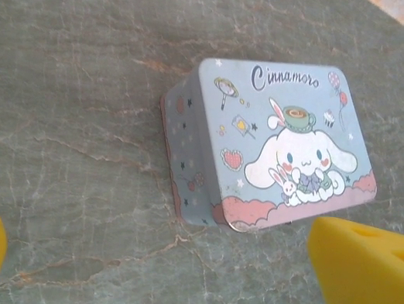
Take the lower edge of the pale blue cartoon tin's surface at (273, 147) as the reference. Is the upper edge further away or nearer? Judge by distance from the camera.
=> further away
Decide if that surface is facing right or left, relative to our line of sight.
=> right
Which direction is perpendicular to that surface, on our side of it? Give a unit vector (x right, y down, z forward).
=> (0.53, -0.18, -0.83)
